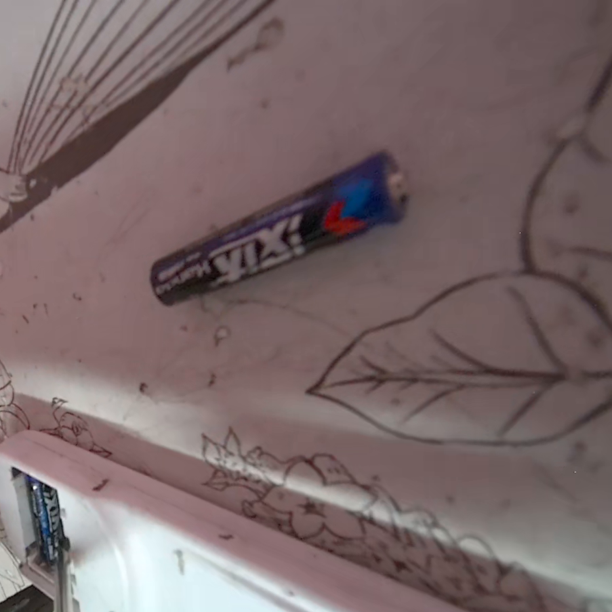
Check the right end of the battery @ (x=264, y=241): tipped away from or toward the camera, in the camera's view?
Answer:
toward the camera
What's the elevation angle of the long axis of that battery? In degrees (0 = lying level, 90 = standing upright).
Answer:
0°
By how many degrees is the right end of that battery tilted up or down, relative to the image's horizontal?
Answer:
24° up
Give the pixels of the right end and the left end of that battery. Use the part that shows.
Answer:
(x=405, y=179) and (x=153, y=290)
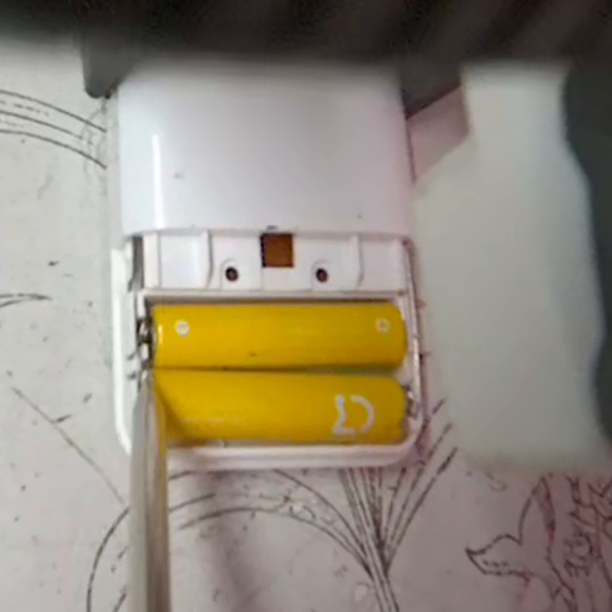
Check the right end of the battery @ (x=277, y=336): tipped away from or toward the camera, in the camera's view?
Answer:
away from the camera
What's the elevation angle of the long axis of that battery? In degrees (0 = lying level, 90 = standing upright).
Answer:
3°
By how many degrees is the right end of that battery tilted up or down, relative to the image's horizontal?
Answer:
0°
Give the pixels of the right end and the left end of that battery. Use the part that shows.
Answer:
(x=406, y=336) and (x=151, y=336)
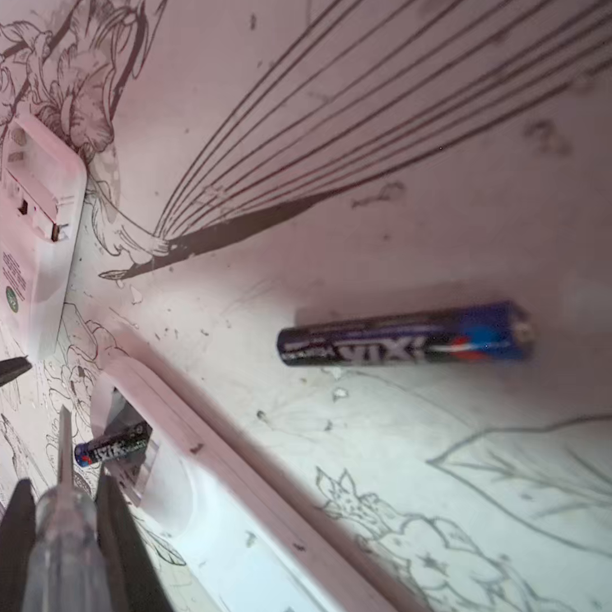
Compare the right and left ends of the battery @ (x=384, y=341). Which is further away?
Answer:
the left end
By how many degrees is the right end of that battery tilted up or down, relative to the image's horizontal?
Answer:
4° up
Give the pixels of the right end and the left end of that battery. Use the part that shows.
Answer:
(x=532, y=331) and (x=277, y=349)
